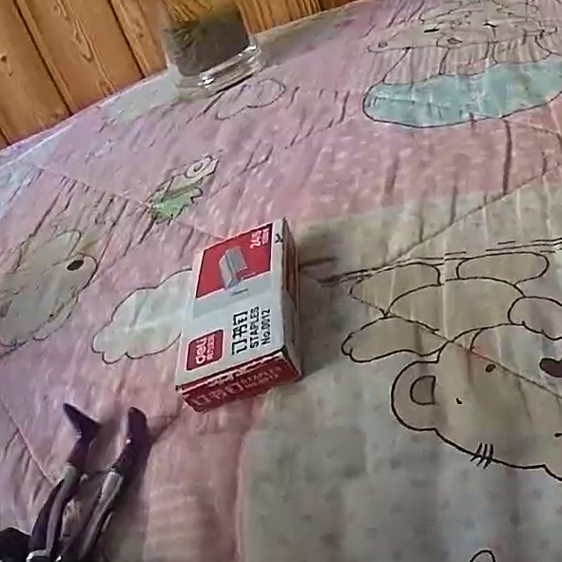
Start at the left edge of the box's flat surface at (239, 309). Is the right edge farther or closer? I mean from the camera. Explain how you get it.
Normal (right, down, forward): (-0.38, -0.71, -0.60)
Result: closer
